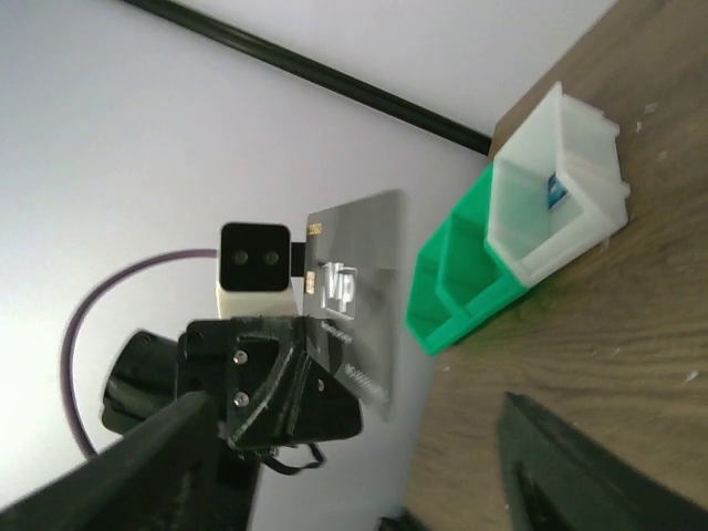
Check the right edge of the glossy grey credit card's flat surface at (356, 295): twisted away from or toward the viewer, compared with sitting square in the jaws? Toward the viewer
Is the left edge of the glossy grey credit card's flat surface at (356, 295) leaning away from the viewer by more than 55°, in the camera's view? Yep
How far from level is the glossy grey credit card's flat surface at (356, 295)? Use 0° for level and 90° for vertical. 21°
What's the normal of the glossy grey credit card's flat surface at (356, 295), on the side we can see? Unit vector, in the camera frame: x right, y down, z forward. (-0.94, -0.07, -0.34)
